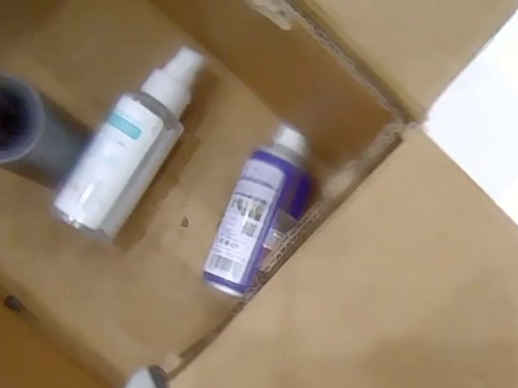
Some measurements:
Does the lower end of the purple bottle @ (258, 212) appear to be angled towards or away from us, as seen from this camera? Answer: Towards us.
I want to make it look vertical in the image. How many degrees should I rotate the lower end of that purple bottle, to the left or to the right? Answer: Turn it 29 deg to the right.
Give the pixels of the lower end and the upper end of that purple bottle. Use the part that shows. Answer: (216, 289) and (301, 134)
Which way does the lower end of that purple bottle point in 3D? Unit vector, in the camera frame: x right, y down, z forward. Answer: x=-0.48, y=0.84, z=-0.24
